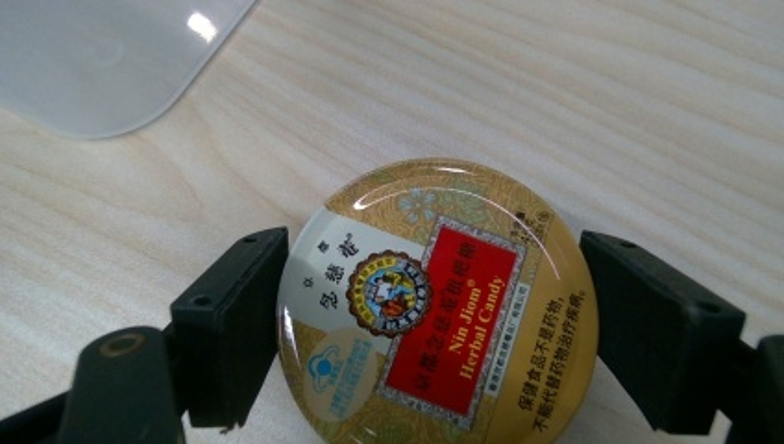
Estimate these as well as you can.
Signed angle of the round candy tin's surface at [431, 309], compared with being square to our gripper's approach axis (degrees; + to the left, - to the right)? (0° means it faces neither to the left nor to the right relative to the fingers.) -1
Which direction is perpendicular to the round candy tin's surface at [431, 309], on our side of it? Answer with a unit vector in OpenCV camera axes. [0.02, -0.18, -0.98]
